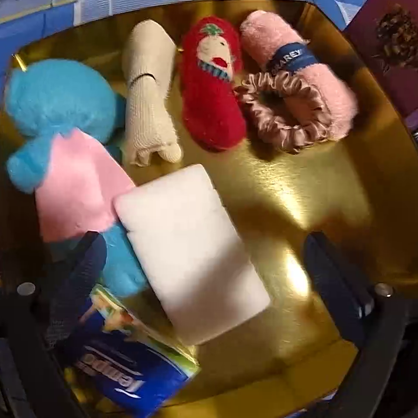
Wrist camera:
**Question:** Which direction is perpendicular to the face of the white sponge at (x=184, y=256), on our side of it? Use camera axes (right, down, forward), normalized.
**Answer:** (0.19, -0.08, -0.98)

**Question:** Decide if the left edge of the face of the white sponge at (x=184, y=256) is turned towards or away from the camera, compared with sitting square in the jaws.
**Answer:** Towards

